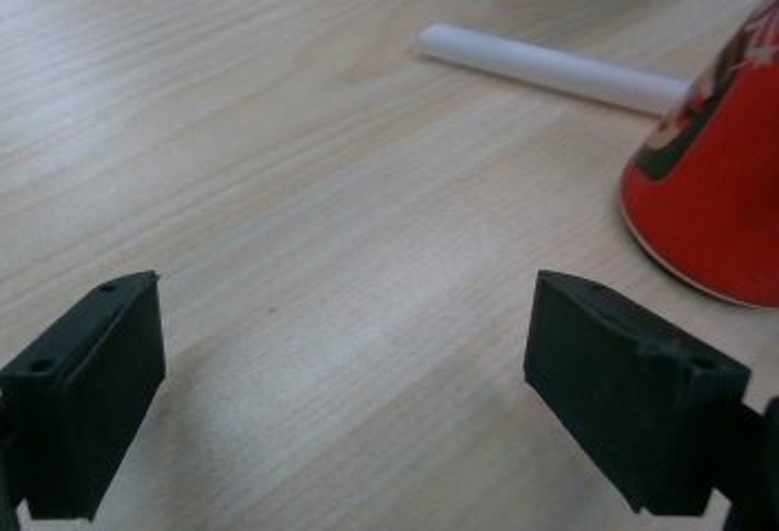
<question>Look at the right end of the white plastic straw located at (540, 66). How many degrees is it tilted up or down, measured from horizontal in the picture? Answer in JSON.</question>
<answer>{"direction": "down", "degrees": 15}</answer>
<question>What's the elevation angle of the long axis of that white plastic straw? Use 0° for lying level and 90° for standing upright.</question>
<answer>0 degrees</answer>
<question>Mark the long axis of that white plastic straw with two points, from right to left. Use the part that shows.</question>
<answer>(681, 103) and (418, 34)</answer>
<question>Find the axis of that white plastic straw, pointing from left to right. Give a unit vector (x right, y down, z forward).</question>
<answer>(0.94, 0.33, -0.01)</answer>
